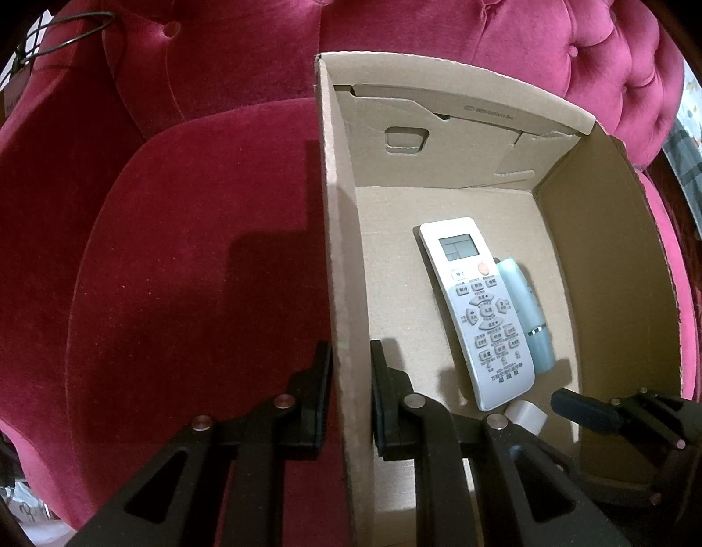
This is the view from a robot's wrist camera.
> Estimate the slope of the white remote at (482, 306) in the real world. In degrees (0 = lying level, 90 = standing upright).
3 degrees
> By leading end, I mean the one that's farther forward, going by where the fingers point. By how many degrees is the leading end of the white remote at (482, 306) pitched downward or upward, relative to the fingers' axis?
upward by 50 degrees
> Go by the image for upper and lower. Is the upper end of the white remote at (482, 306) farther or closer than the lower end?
farther
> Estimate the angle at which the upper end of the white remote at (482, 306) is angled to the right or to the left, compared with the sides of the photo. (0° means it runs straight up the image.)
to the left by 20 degrees
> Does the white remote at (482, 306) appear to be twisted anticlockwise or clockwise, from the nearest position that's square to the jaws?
anticlockwise
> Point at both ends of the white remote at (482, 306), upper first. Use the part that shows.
(442, 214) and (511, 402)
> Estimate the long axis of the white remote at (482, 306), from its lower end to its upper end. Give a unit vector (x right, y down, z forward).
[-0.23, -0.88, 0.42]
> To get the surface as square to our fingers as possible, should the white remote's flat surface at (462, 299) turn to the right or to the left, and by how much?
turn it to the right by 3 degrees
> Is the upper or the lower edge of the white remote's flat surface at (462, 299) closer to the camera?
the lower edge
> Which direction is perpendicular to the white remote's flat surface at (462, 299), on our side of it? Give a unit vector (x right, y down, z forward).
[0.00, -0.43, -0.90]
